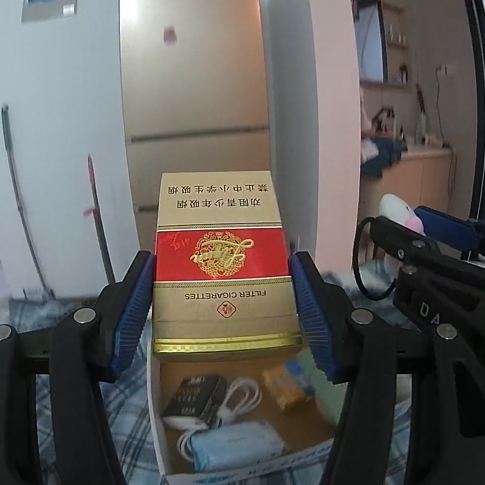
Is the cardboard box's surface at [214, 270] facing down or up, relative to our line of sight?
up
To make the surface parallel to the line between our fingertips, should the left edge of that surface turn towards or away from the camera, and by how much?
turn it towards the camera by 1 deg
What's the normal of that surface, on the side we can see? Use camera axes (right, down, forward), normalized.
[0.04, -0.46, -0.88]
